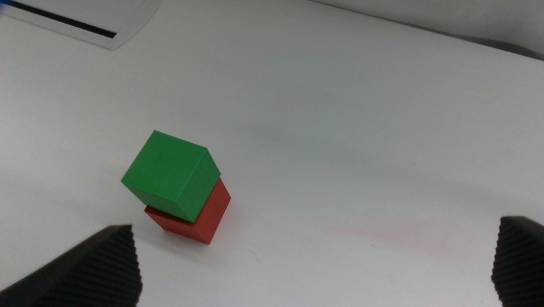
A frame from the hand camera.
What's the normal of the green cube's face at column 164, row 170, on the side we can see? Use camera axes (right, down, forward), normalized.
[-0.09, -0.43, -0.90]
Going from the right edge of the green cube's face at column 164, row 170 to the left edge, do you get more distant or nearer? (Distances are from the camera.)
more distant
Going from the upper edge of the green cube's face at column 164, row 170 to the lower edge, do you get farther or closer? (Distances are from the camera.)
closer
